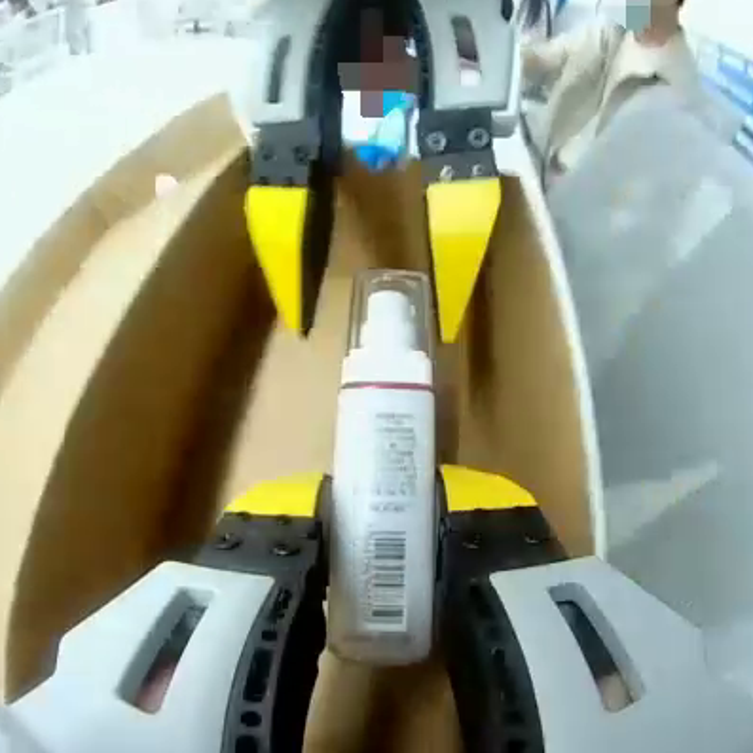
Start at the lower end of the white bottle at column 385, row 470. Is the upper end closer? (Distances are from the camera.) No.
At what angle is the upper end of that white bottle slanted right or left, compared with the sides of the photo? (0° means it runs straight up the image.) Right by 2°.
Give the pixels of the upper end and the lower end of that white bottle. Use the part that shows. column 392, row 272 and column 376, row 663
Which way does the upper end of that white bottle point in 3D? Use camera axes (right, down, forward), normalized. x=0.05, y=-0.91, z=0.41
